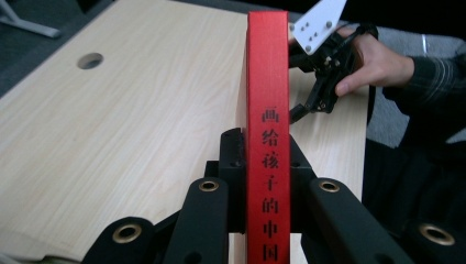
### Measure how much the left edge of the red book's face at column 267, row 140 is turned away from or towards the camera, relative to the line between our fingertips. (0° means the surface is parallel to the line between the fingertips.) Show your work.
Normal (right, down, forward): (0.03, -0.11, -0.99)
Line between the fingertips: (1.00, 0.00, 0.00)
Result: 2 degrees towards the camera

